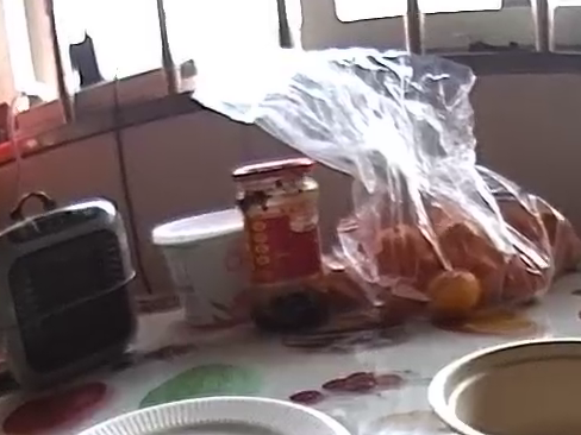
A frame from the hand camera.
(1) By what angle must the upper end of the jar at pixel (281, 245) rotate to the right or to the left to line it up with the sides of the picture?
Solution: Turn it to the right by 7°
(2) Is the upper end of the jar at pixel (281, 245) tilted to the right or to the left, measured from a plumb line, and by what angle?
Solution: To the right by 2°
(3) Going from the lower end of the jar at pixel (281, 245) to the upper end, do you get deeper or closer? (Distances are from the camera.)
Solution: Closer
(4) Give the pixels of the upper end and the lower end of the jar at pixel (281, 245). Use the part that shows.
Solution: (270, 160) and (292, 331)
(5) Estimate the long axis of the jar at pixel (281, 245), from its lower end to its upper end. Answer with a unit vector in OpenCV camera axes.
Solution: (-0.13, -0.98, -0.14)
